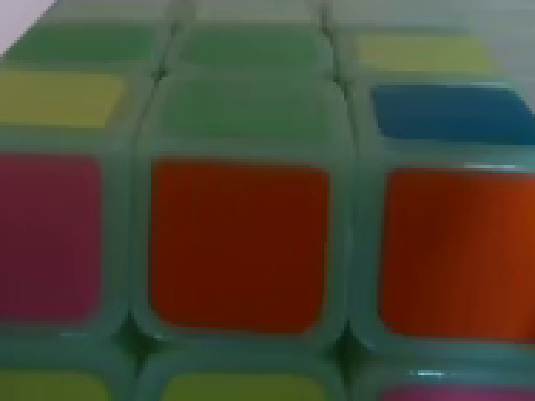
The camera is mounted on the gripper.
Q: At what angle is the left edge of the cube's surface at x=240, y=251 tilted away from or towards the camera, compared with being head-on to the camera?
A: 1° away
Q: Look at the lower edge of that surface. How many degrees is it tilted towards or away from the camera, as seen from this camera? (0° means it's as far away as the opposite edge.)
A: 27° away
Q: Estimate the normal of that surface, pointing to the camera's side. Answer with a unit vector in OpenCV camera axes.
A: [0.01, 0.42, -0.91]
